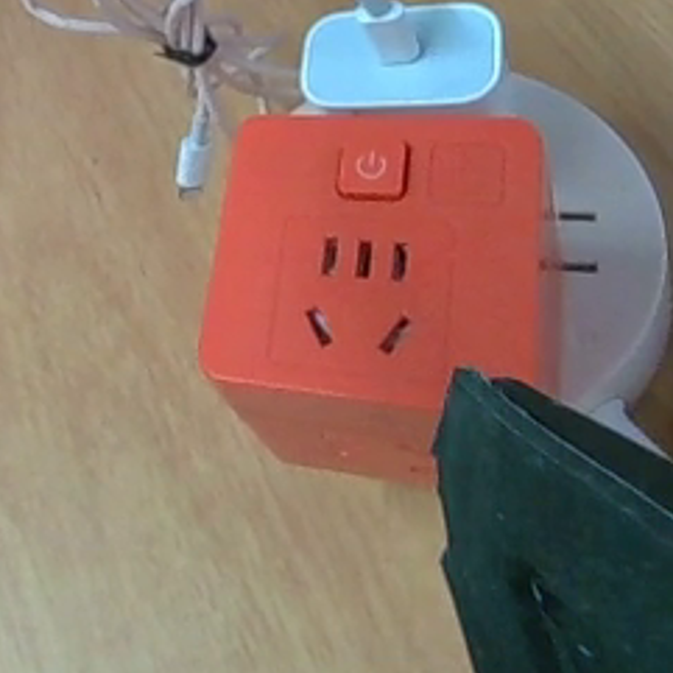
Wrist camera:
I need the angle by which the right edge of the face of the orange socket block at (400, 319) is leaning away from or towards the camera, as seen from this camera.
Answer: 7° towards the camera.
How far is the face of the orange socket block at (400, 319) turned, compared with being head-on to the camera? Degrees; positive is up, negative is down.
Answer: 20
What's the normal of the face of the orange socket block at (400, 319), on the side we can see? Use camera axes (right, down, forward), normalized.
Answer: [-0.17, -0.32, -0.93]
